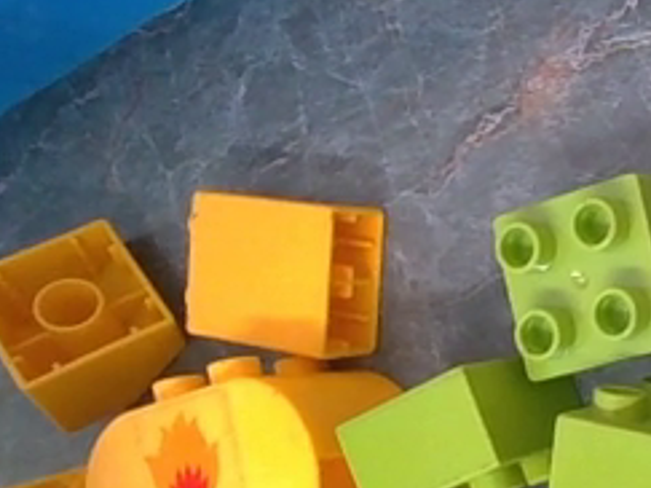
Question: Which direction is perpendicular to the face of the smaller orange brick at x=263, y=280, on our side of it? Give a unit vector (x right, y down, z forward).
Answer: [-0.71, 0.00, -0.71]

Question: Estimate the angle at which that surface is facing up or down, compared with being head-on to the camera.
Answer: 2 deg down

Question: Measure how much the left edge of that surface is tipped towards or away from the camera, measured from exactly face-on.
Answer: 48 deg away from the camera

